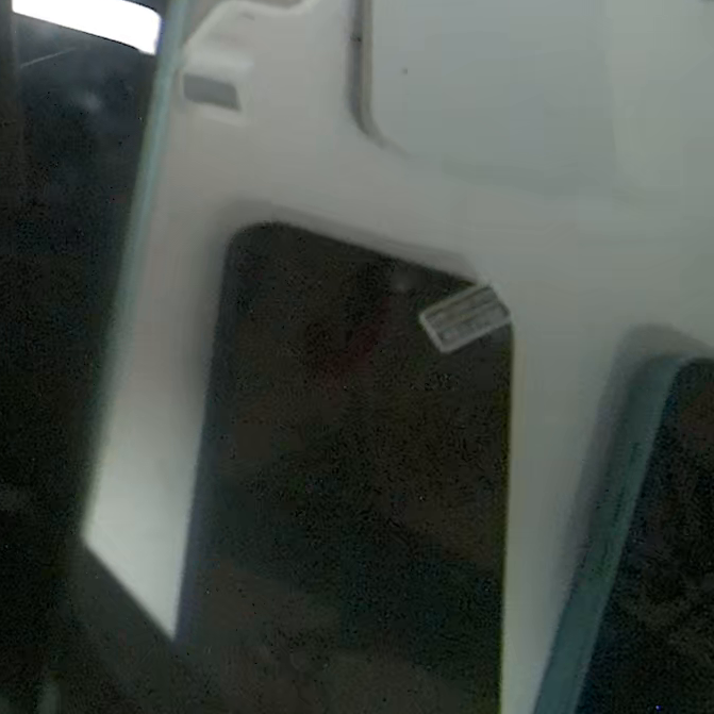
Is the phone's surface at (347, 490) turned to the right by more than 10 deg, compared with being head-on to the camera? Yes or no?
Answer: yes
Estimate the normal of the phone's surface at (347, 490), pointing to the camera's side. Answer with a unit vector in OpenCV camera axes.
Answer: [0.56, 0.00, -0.83]
